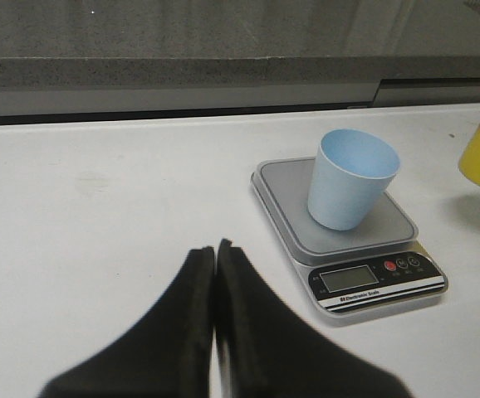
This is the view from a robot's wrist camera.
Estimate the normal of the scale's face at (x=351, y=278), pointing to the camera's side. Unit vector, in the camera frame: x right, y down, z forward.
x=0.19, y=-0.64, z=-0.74
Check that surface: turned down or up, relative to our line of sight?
up
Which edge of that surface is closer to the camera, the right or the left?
the left edge
